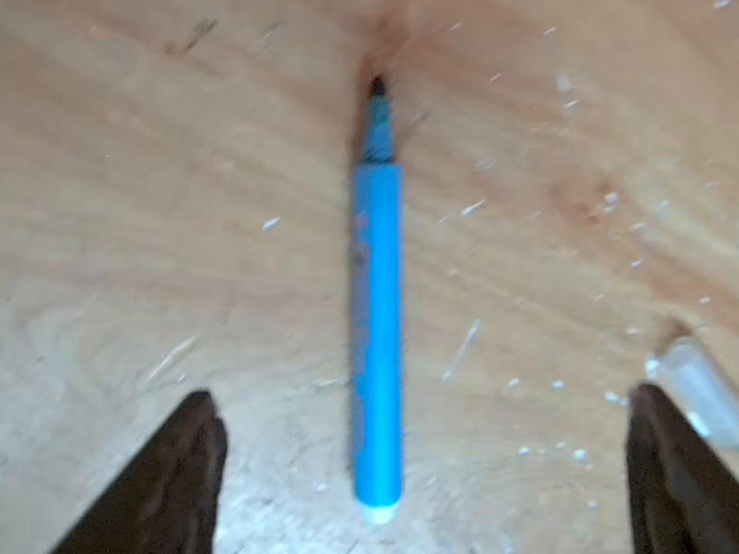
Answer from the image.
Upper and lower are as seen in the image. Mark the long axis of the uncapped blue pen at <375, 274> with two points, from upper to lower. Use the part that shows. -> <374, 77> and <377, 511>
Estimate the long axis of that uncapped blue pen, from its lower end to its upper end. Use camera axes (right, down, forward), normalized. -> x=-0.02, y=-0.98, z=-0.18
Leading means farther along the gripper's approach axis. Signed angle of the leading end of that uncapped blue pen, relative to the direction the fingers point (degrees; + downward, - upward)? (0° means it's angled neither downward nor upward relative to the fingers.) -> -57
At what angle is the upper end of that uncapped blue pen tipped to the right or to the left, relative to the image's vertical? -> 0 degrees.
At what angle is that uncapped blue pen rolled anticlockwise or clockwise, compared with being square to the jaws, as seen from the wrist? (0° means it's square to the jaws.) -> Anticlockwise by 1 degree.
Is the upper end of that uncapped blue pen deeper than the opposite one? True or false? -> False.
